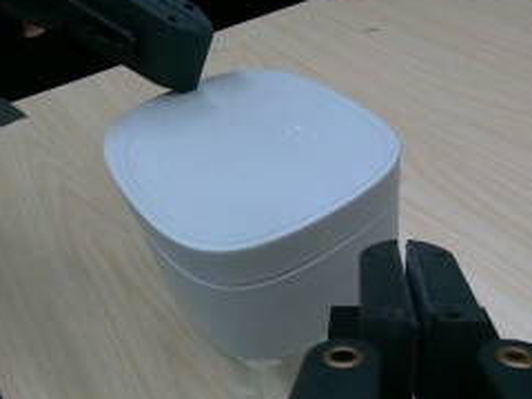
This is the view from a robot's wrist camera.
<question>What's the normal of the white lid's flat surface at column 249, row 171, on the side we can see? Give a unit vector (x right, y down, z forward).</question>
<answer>(-0.19, -0.76, -0.62)</answer>
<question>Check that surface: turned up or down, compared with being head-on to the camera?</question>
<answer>Up</answer>
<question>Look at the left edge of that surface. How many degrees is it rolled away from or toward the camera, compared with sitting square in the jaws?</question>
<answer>Away by 4°</answer>
